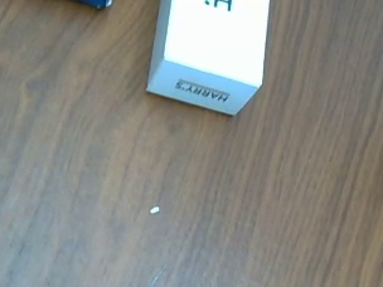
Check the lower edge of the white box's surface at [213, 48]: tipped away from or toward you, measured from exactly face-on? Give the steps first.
Normal (right, down, forward): [0.34, -0.45, -0.83]
Result: toward me

